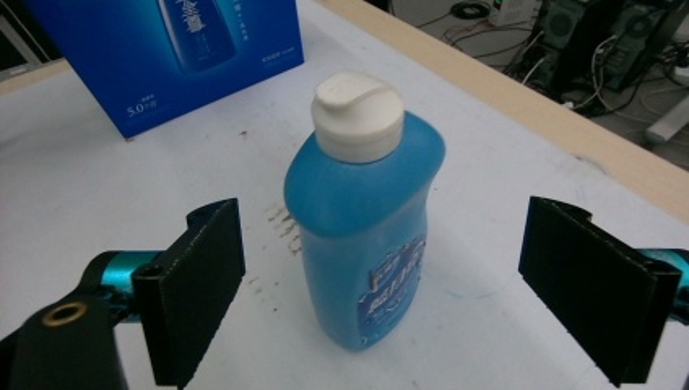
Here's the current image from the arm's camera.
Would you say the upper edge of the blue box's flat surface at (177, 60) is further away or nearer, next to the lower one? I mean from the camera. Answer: nearer
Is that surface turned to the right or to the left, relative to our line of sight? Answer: right
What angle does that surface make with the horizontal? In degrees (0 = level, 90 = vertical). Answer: 89°
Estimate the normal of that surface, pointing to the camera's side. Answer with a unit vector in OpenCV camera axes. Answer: [0.57, 0.63, -0.53]
